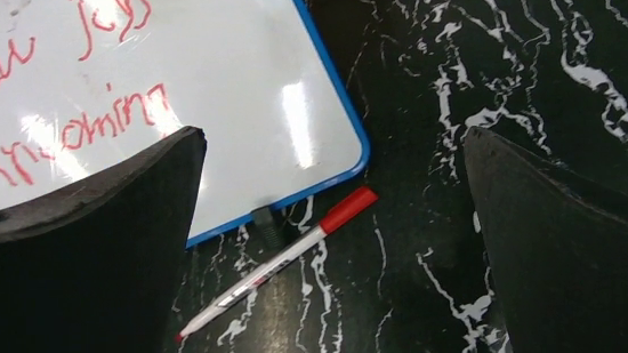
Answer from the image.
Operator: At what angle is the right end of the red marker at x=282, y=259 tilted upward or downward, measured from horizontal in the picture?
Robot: 37° up.
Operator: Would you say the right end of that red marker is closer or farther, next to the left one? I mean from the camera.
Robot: Closer.
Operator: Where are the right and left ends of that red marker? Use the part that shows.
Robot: x=373, y=191 and x=175, y=338
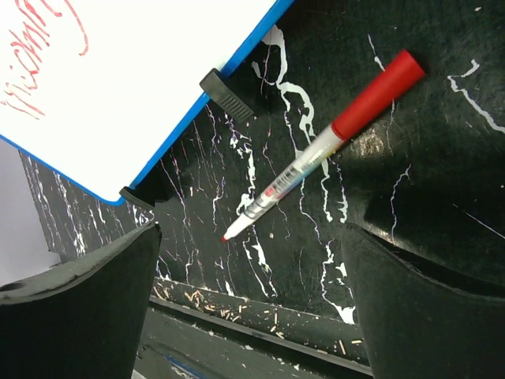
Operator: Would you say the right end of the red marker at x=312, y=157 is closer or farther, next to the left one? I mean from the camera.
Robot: Closer.
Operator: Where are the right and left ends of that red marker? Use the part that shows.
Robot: x=415, y=60 and x=222, y=240
